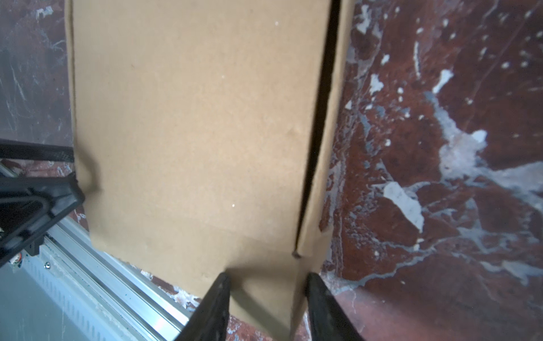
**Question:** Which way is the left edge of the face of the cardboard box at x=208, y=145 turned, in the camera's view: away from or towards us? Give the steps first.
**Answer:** Normal (right, down, forward): x=-0.33, y=0.13, z=-0.93
Result: Away from us.

